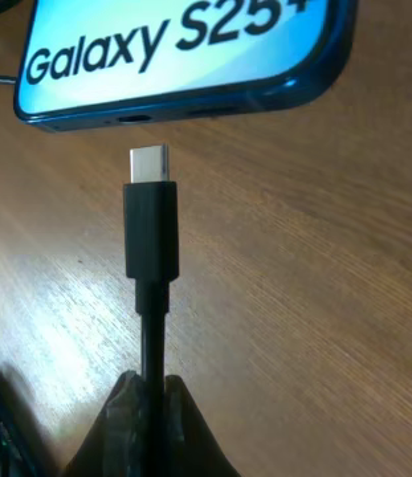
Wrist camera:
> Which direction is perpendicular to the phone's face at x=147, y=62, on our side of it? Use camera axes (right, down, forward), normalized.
[-0.51, -0.13, -0.85]
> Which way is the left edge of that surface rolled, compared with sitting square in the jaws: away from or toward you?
Away from me
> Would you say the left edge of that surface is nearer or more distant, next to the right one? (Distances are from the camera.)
More distant
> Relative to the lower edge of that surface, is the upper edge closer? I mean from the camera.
No
